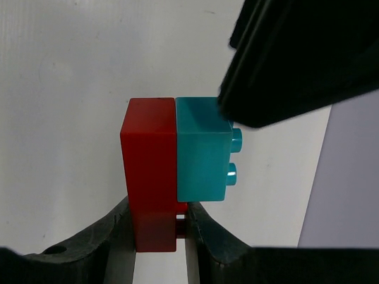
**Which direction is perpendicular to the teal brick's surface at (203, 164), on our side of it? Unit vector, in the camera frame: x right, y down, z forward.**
x=0.10, y=0.48, z=-0.87

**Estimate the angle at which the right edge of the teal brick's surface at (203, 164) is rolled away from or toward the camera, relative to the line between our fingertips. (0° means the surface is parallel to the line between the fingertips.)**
away by 3°

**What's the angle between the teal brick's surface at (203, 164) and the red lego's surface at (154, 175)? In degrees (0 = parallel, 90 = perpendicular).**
3°

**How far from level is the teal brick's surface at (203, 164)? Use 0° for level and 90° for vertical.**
32°

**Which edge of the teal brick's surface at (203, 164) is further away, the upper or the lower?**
lower

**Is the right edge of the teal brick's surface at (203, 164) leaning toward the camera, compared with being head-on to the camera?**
no

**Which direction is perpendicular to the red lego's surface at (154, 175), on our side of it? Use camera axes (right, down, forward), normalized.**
x=0.06, y=0.52, z=-0.85

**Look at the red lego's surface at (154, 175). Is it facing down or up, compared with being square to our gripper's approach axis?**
up

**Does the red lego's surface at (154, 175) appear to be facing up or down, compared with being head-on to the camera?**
down

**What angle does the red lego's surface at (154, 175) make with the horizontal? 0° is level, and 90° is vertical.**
35°

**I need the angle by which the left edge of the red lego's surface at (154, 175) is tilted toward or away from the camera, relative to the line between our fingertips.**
toward by 1°

